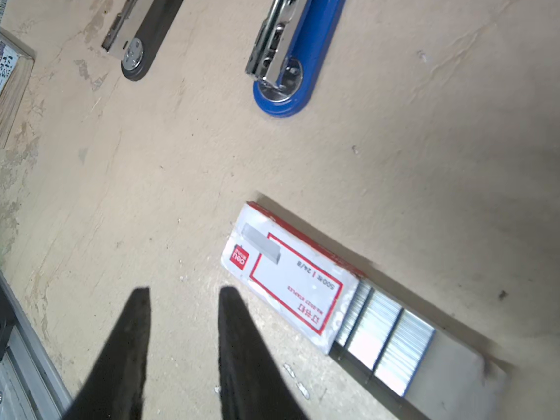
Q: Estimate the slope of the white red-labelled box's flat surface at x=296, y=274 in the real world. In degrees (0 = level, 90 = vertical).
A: 1°
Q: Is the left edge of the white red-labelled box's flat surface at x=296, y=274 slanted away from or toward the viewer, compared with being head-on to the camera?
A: away
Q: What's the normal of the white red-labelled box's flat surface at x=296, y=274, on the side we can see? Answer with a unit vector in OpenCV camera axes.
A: (-0.41, -0.02, -0.91)
